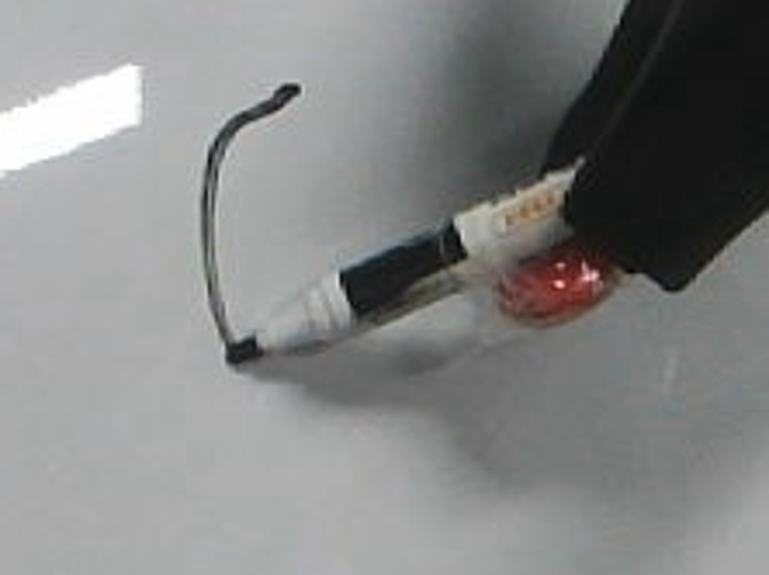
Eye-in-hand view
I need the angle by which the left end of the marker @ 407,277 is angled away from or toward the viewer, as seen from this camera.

Away by 13°.

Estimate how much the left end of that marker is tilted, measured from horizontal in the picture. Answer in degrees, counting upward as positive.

-24

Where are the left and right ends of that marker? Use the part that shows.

226,357 and 585,198

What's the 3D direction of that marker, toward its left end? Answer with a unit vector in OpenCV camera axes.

x=-0.89, y=0.40, z=0.24

